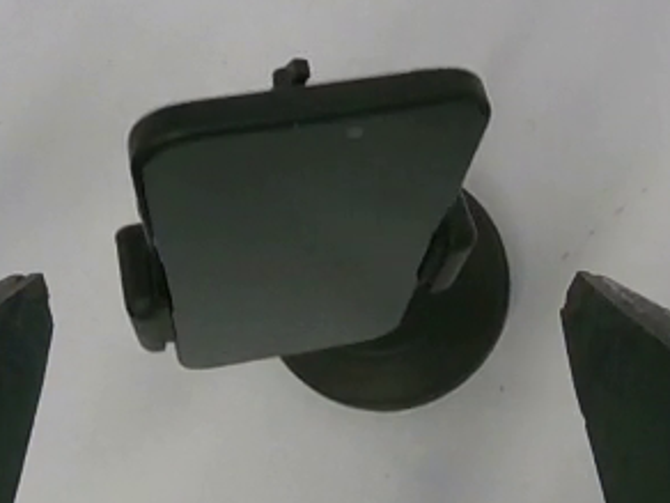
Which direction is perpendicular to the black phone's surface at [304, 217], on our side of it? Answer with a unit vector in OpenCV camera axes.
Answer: (0.21, 0.89, -0.40)
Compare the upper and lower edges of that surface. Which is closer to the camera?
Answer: The upper edge.
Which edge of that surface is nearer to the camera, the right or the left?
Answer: The left edge.
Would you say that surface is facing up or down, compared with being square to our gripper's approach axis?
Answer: Down.
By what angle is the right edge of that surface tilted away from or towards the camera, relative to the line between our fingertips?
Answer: 12° away from the camera.
